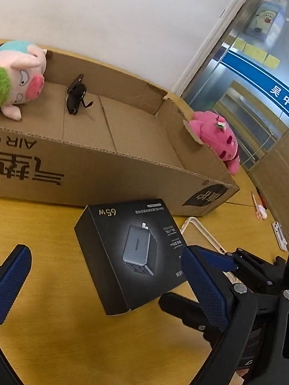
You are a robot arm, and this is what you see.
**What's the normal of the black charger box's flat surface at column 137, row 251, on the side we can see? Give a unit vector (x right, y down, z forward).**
[0.51, -0.60, -0.62]

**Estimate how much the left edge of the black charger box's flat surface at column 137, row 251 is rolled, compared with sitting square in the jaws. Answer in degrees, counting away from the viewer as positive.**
-22

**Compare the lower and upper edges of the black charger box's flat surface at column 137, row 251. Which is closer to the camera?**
The lower edge

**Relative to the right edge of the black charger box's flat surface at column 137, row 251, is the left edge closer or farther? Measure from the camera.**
Closer

